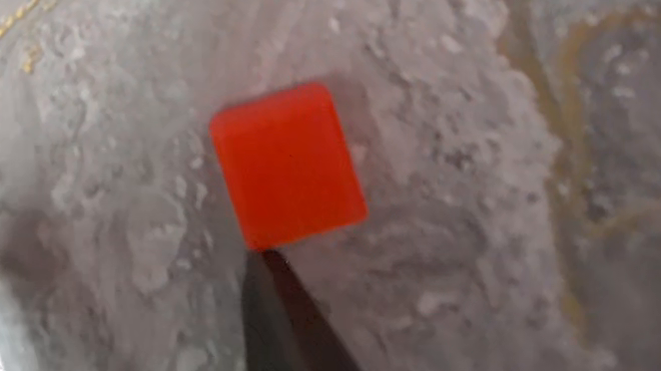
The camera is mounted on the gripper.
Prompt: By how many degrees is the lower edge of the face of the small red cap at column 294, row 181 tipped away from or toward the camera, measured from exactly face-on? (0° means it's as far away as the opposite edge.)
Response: away from the camera by 21°

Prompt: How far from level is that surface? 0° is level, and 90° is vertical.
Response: 3°

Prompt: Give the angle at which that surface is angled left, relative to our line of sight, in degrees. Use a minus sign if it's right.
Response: -9

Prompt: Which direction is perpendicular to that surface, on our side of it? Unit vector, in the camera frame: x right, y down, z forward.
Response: (0.20, 0.35, -0.92)

